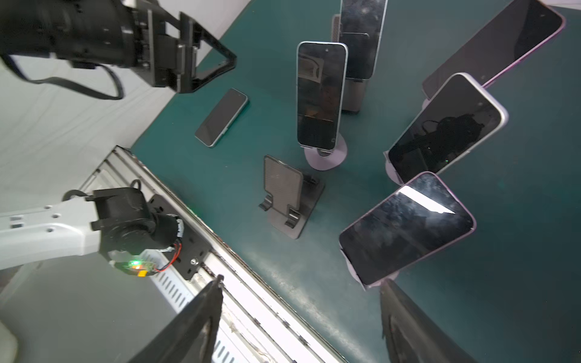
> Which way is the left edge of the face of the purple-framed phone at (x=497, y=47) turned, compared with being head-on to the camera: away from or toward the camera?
away from the camera
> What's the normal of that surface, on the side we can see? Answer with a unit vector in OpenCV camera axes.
(-0.83, -0.04, -0.56)
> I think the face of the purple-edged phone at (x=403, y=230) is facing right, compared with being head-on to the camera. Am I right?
no
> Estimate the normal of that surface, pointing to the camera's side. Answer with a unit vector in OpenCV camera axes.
(-0.66, -0.03, -0.75)
